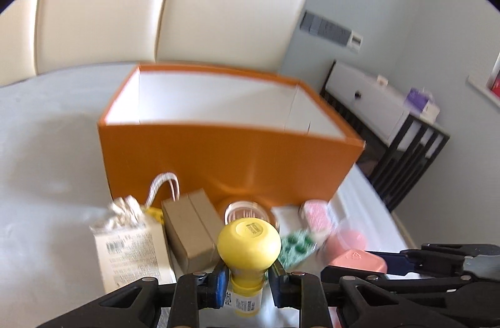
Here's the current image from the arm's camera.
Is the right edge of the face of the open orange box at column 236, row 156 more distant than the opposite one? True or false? True
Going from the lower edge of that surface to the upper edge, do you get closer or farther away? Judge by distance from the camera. Closer
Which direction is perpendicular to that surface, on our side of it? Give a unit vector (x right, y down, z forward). (0.21, 0.63, -0.75)
